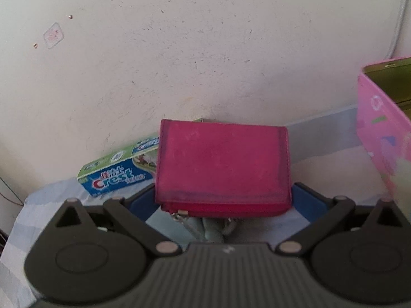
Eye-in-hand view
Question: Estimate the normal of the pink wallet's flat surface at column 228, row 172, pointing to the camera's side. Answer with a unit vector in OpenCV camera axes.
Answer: x=-0.02, y=-0.33, z=-0.94

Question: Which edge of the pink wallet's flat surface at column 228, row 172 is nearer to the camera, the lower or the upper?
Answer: lower

